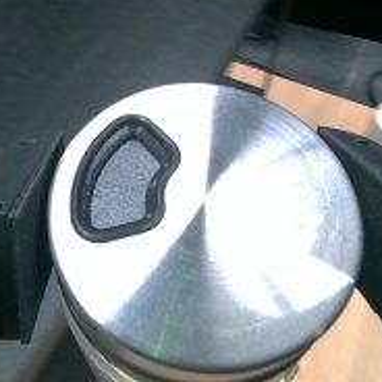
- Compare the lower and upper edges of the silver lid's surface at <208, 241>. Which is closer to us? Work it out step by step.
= Normal (right, down, forward): x=0.08, y=-0.44, z=-0.89
Result: lower
